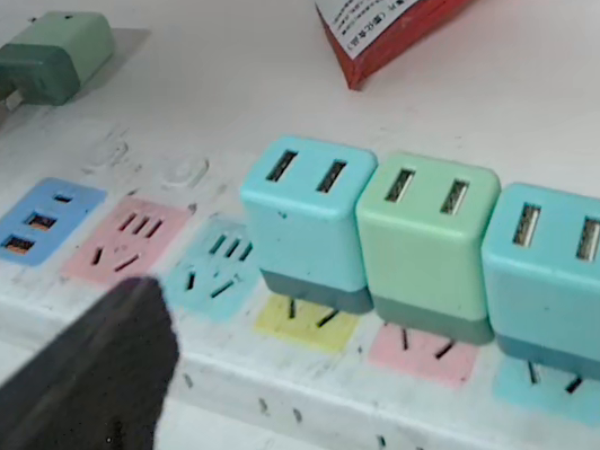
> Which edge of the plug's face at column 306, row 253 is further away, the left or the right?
left
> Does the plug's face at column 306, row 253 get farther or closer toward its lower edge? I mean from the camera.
farther
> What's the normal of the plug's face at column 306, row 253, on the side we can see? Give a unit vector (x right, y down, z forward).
[-0.47, 0.72, -0.50]
